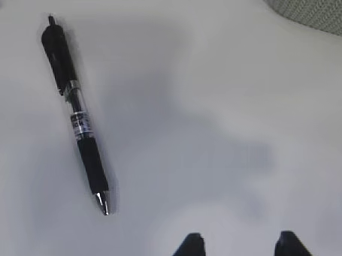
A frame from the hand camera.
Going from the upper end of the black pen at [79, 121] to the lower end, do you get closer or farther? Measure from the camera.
closer
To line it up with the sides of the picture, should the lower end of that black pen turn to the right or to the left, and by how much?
turn it left by 17°
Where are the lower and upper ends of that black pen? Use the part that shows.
[108, 214] and [46, 16]
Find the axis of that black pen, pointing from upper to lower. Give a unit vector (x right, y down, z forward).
x=0.30, y=0.92, z=-0.26
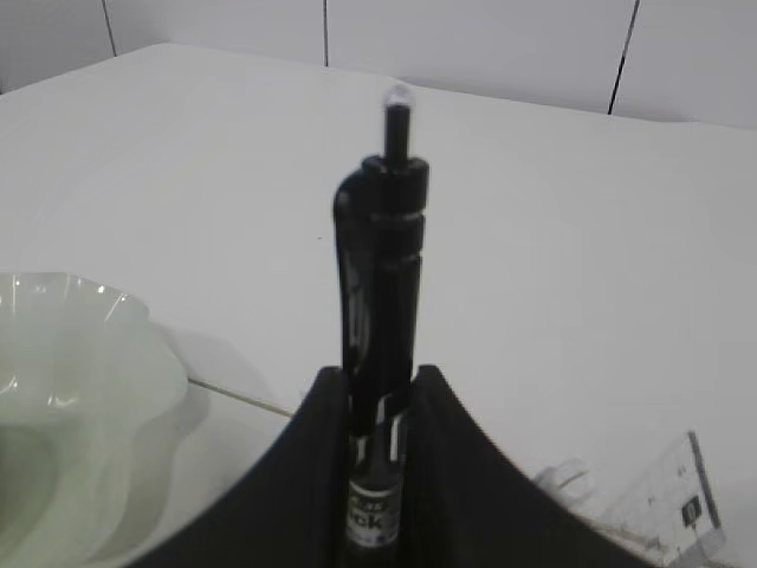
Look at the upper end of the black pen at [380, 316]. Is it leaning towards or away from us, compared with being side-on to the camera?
towards
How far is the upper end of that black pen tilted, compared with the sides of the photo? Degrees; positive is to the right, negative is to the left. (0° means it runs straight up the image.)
2
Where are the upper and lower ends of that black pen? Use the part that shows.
[388, 86] and [371, 566]
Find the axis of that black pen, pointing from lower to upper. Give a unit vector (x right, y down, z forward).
x=0.03, y=-0.93, z=-0.37
